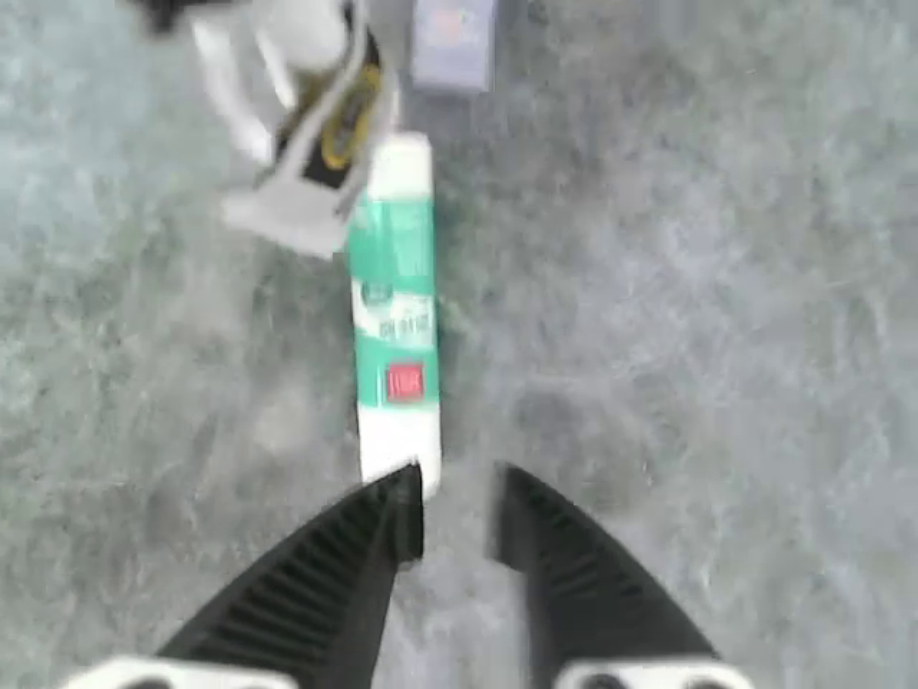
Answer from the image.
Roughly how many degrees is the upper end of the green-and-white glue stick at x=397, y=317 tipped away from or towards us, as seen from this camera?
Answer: towards by 10 deg
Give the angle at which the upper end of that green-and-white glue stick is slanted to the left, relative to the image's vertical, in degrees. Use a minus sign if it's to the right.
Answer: 2
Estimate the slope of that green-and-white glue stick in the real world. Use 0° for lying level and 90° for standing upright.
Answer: 2 deg
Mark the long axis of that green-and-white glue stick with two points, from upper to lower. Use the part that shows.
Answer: x=391, y=132 and x=402, y=498
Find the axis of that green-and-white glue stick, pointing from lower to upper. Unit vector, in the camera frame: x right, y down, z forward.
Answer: x=-0.01, y=-0.98, z=-0.20
